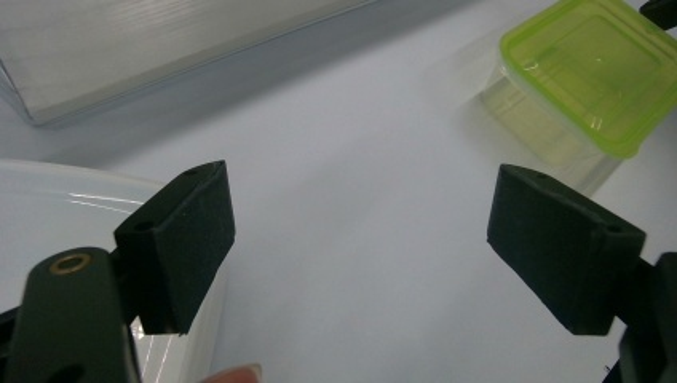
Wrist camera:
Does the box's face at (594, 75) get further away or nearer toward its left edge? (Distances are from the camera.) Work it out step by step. Normal (right, down, forward): [0.14, -0.42, -0.90]
Result: Nearer
